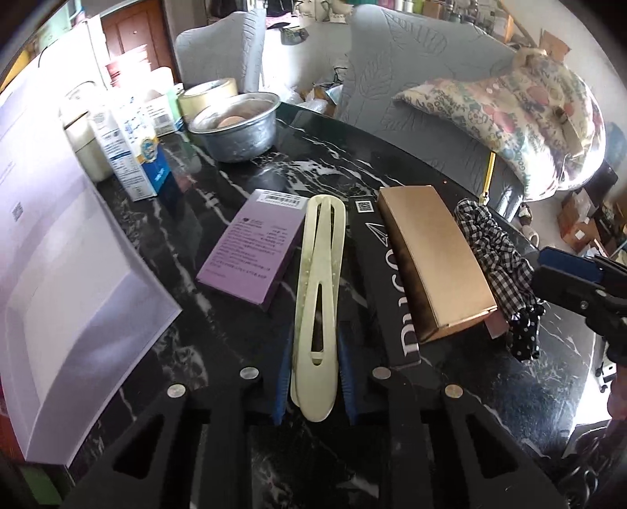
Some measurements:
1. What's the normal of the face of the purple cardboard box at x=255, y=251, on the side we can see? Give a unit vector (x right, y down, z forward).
[0.00, -0.54, -0.84]
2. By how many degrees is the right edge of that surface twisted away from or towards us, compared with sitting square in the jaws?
Towards by 1°.
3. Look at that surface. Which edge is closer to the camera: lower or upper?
Lower.
